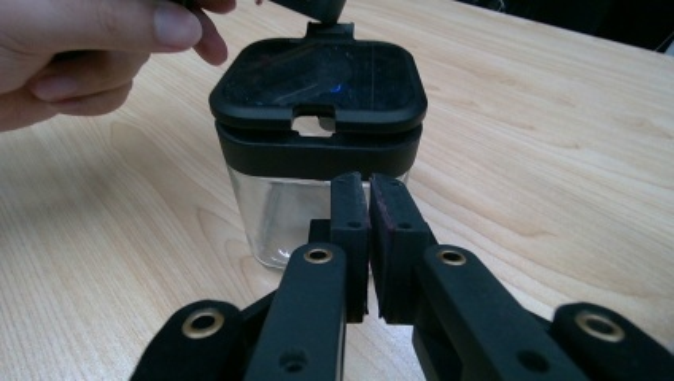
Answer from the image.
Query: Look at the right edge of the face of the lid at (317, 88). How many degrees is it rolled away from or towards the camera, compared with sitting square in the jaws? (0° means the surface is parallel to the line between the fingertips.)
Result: 1° away from the camera.
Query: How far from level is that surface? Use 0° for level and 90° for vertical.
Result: 1°.
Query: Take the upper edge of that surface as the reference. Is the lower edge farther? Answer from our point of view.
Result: Nope.
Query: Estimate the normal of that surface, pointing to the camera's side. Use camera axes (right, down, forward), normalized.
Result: [0.03, -0.71, -0.70]
